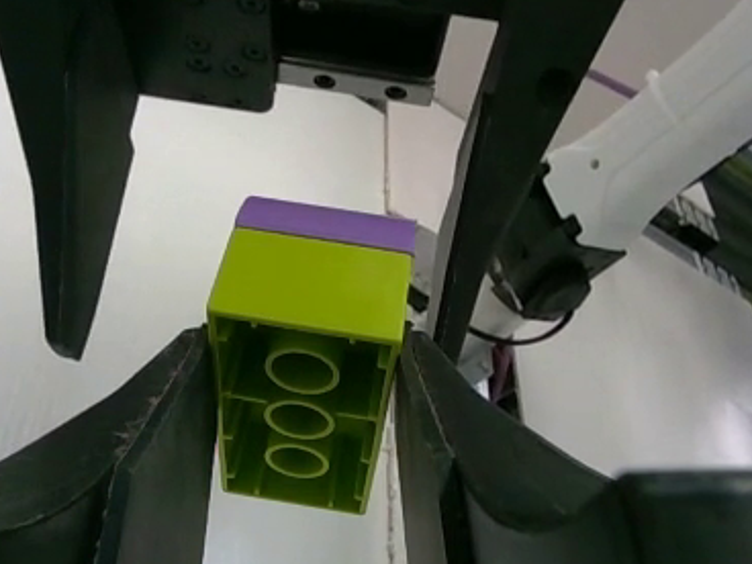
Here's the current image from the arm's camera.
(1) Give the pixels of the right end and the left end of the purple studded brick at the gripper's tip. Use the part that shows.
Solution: (415, 237) and (237, 210)
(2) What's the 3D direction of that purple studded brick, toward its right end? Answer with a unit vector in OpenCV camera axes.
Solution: (0.99, 0.15, -0.01)
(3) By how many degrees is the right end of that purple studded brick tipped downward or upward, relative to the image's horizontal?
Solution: 8° downward
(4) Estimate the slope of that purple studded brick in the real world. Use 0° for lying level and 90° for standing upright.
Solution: 31°
